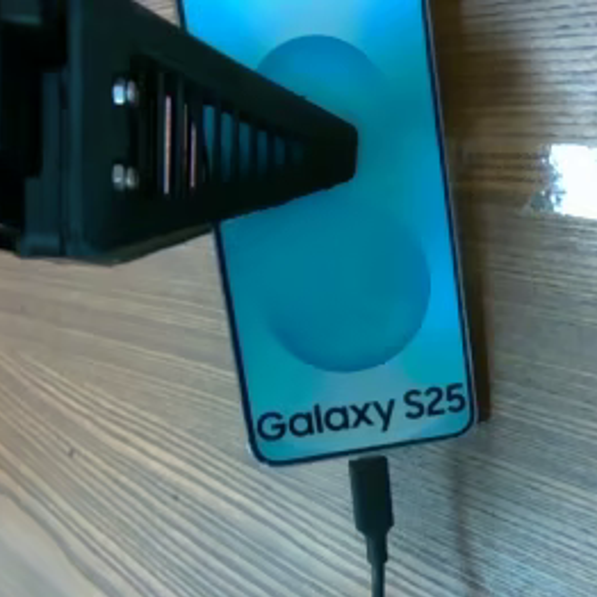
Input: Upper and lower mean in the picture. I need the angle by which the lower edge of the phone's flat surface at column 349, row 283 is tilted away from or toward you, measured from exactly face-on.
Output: 1 deg toward me.
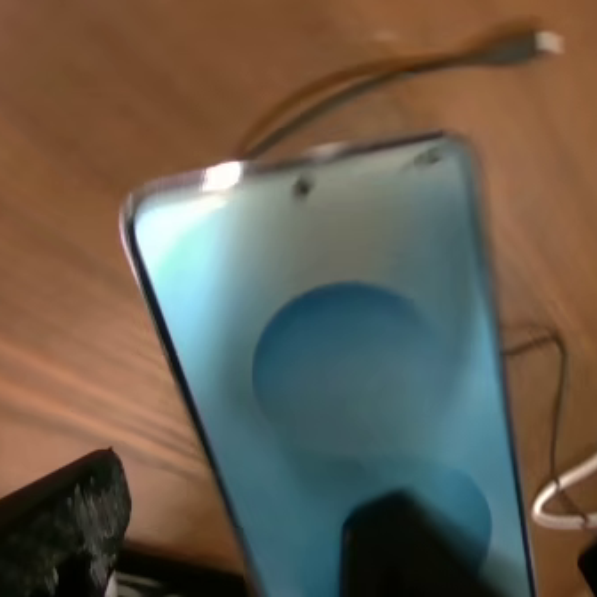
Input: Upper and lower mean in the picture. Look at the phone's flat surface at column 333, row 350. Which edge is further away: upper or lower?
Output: The lower edge.
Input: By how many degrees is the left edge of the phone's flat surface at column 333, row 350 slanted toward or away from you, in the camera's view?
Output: 5 deg toward me.
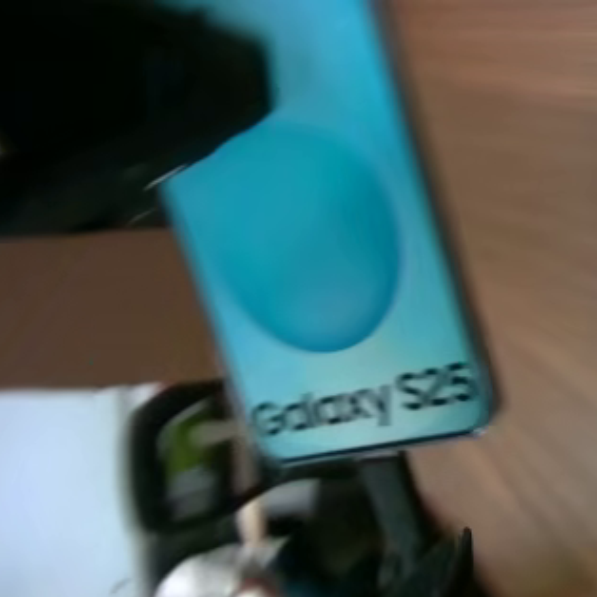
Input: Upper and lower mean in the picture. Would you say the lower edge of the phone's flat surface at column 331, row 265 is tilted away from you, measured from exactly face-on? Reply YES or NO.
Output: YES
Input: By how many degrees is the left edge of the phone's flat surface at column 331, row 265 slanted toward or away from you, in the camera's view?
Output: 38 deg away from me.
